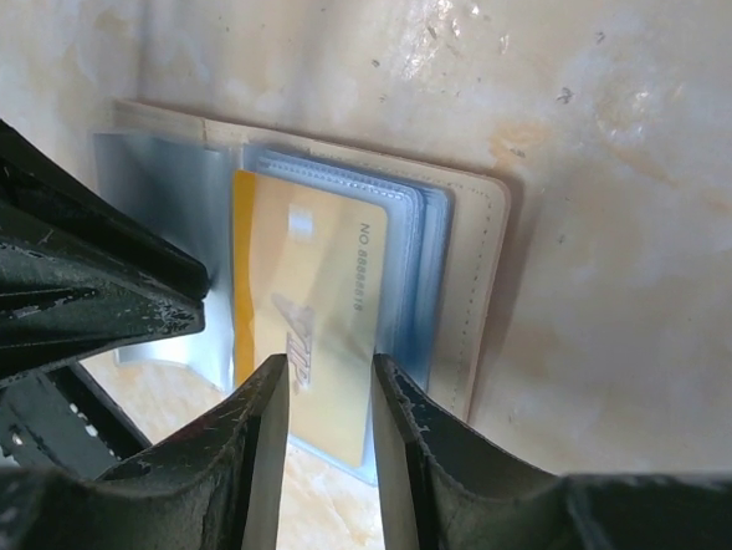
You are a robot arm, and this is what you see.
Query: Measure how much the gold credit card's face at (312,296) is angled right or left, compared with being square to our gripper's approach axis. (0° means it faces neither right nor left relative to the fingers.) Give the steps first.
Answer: Normal (right, down, forward): [-0.54, 0.30, -0.79]
Fingers: [-0.03, -0.74, 0.67]
Result: 38 degrees left
